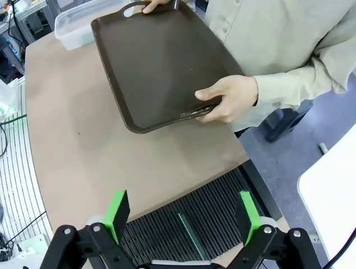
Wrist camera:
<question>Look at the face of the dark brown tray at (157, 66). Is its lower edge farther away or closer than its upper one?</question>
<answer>closer</answer>
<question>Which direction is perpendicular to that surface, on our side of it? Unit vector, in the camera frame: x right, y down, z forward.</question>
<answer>x=0.07, y=-0.37, z=-0.92</answer>
